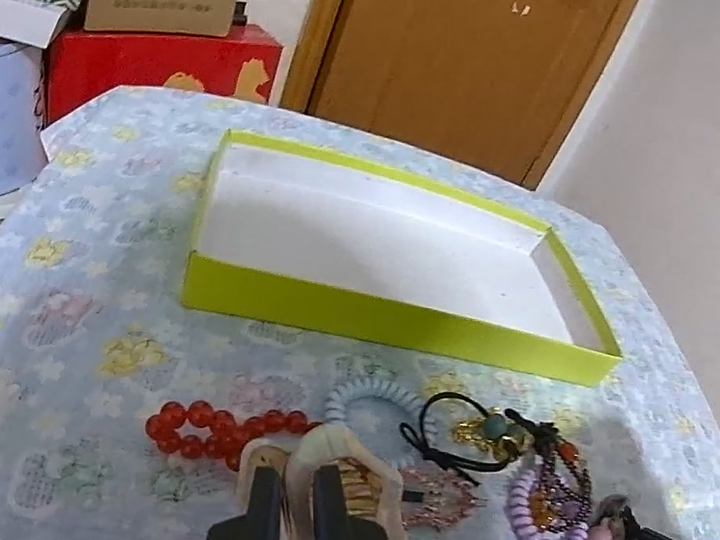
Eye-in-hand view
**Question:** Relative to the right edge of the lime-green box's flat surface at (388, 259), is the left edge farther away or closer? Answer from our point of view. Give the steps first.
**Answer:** Normal (right, down, forward): [0.35, -0.74, -0.58]
Result: Closer.

